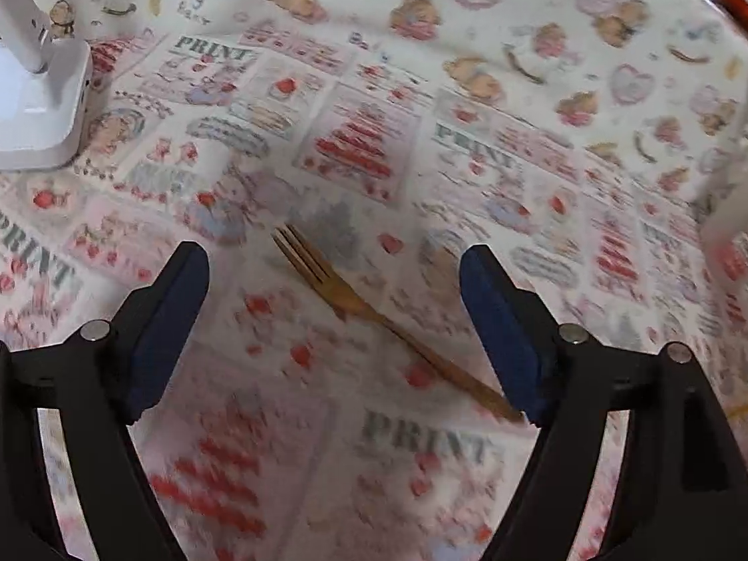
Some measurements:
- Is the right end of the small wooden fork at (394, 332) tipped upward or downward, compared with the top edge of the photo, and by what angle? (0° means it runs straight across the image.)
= downward by 36 degrees
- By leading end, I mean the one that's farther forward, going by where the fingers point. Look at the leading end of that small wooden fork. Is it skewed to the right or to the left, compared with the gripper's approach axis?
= to the left
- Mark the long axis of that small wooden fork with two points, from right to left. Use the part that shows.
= (523, 417) and (270, 235)
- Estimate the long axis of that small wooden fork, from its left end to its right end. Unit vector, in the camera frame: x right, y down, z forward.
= x=0.79, y=0.61, z=0.01
